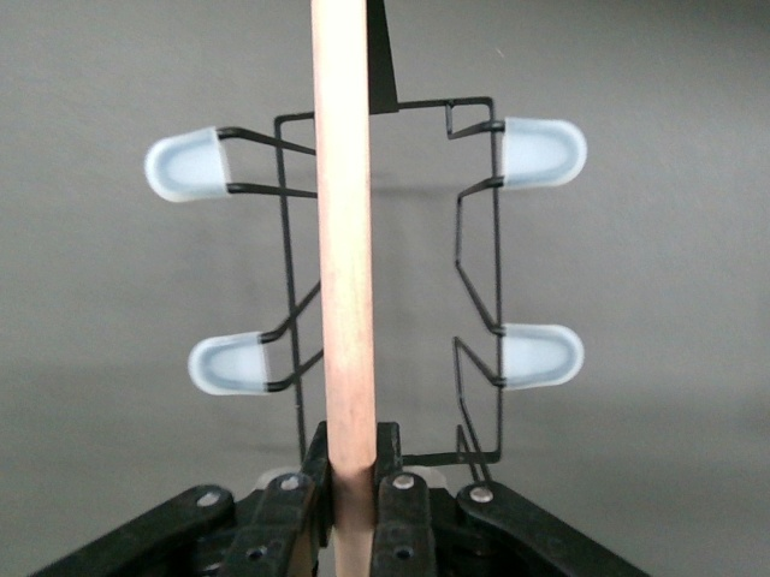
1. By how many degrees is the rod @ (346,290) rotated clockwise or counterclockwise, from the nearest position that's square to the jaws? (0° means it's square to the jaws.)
0°
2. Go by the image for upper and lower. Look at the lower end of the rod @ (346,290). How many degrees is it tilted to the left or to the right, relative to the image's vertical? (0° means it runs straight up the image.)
2° to the right
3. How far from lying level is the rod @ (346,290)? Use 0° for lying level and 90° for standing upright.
7°
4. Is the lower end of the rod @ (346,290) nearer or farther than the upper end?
Farther
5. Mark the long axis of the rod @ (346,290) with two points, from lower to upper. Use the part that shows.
(358,576) and (336,0)
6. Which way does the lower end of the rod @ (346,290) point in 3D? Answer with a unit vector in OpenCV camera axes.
(0.02, 0.98, 0.17)
